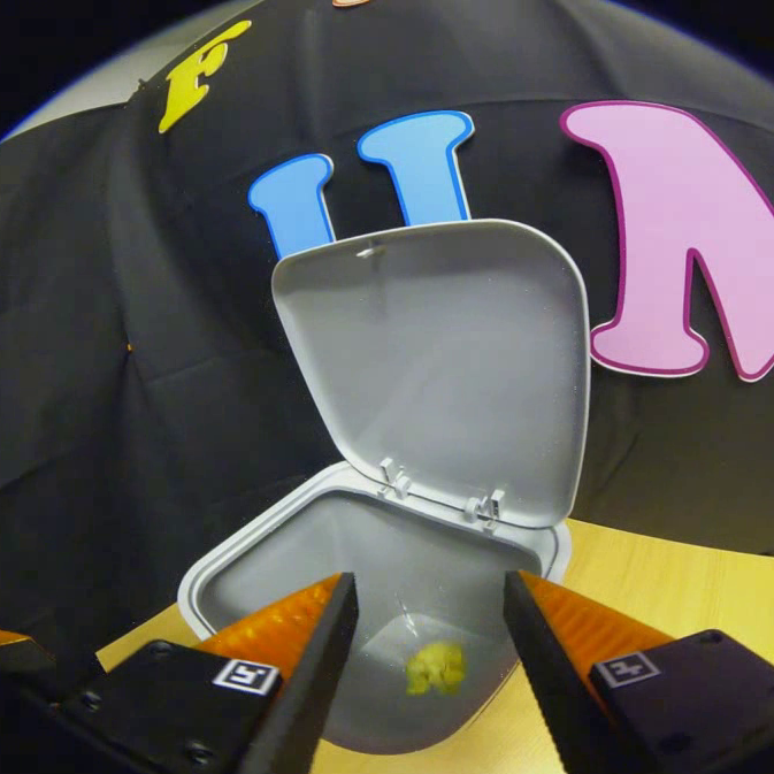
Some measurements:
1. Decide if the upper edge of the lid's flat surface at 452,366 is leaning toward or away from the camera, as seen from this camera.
Toward the camera
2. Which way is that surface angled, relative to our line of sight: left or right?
Left
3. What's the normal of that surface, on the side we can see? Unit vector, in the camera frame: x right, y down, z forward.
(-0.57, 0.52, -0.63)
